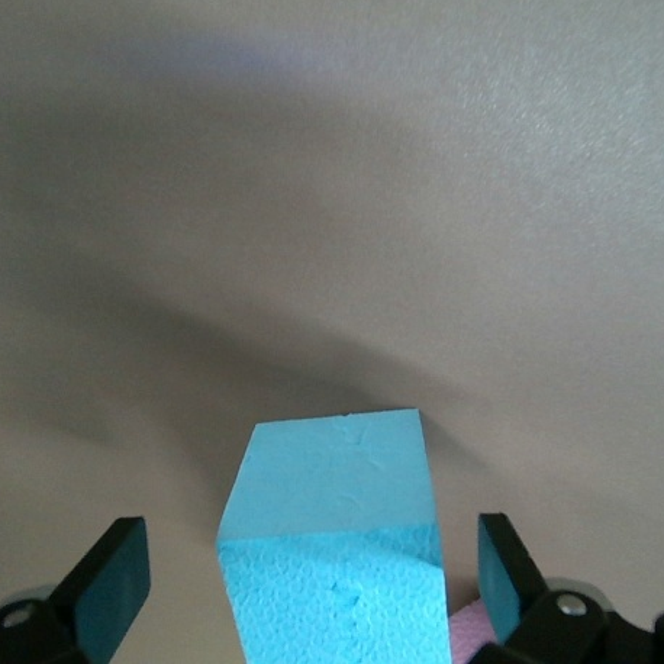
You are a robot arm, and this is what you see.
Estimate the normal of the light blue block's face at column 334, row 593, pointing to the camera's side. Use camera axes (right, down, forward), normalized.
x=-0.06, y=0.30, z=-0.95
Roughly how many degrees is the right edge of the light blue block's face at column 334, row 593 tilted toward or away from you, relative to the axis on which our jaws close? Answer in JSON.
{"direction": "toward", "degrees": 2}
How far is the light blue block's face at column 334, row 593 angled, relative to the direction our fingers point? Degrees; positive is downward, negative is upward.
10
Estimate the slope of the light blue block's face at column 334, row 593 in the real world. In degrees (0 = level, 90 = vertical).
3°
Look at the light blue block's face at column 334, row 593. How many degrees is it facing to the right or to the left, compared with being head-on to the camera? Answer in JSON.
{"direction": "left", "degrees": 4}
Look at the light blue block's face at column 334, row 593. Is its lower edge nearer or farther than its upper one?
Farther
